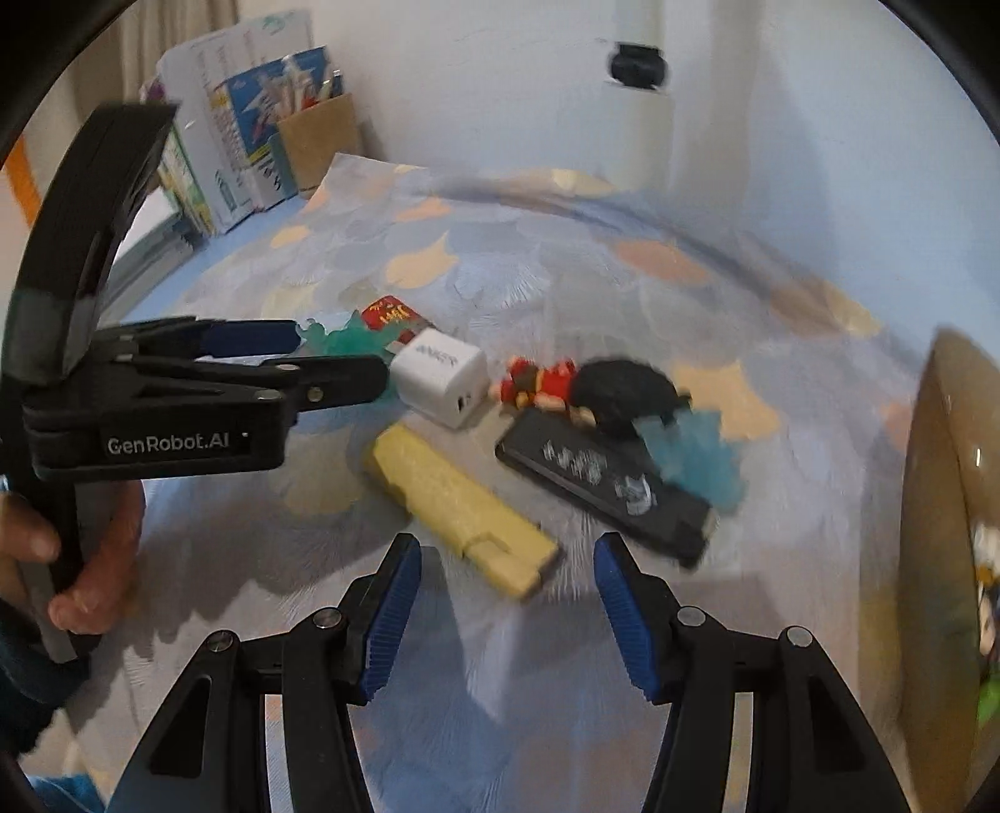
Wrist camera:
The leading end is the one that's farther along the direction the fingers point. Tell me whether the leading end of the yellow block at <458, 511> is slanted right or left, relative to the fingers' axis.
Left.
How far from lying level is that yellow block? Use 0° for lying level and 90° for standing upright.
1 deg.
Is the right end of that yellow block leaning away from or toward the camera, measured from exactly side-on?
Toward the camera.
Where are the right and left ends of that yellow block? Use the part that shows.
<543, 580> and <376, 439>
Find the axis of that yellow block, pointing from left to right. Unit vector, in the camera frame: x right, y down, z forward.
x=0.74, y=0.48, z=-0.46
